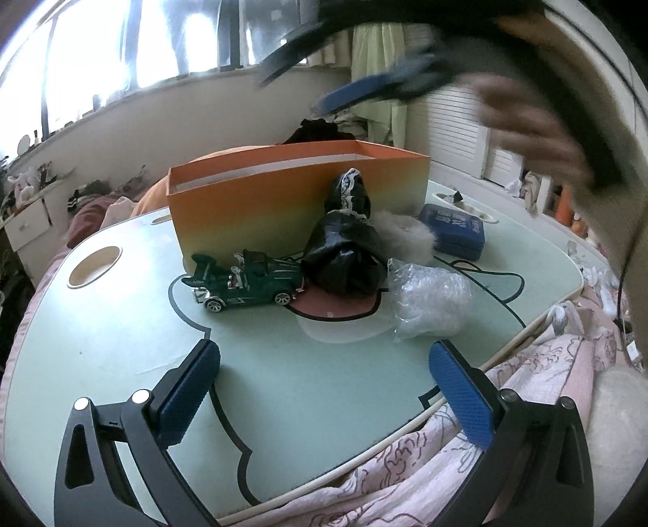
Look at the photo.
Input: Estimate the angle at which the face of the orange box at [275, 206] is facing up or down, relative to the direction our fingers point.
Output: down by 20°
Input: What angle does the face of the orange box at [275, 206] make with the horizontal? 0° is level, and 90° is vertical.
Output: 89°
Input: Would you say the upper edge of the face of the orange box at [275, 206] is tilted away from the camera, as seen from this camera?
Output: no
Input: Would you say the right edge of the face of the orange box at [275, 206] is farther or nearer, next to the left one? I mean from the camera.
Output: farther
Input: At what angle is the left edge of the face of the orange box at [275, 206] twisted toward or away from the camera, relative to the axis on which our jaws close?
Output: toward by 33°
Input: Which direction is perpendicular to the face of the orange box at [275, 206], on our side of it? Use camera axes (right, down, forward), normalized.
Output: [0.54, 0.47, -0.70]
